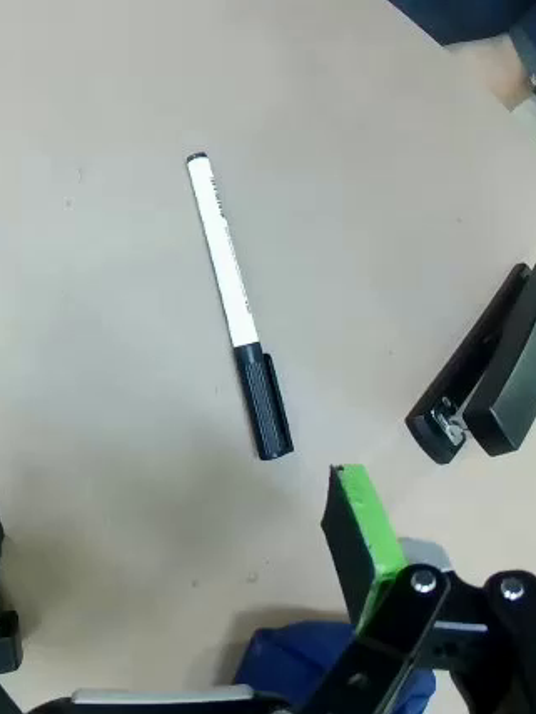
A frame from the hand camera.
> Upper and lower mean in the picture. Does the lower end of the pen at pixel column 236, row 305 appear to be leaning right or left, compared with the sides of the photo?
Right.
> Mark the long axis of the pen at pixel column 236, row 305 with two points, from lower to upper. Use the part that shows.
column 276, row 458 and column 192, row 154
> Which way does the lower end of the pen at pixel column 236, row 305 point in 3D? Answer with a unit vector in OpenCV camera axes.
x=0.26, y=0.96, z=-0.04
